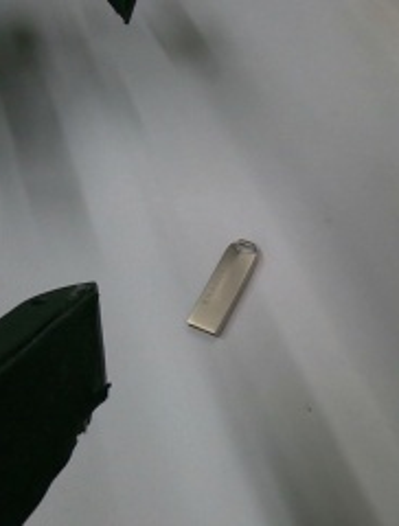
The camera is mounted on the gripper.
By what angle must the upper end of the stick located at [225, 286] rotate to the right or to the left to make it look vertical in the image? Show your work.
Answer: Ends: upper [249, 241]; lower [201, 331]
Result: turn it to the left by 28°
